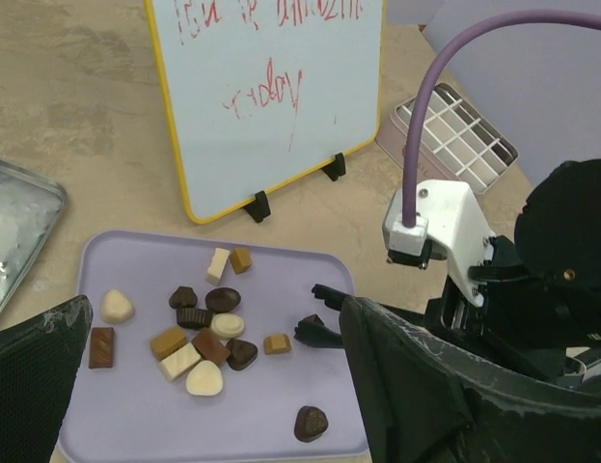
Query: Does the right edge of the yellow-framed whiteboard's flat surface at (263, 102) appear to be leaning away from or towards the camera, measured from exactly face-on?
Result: Away
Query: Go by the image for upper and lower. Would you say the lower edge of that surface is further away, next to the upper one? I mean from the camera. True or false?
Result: True
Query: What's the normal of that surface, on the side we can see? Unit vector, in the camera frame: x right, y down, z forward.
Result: (0.74, 0.32, -0.59)
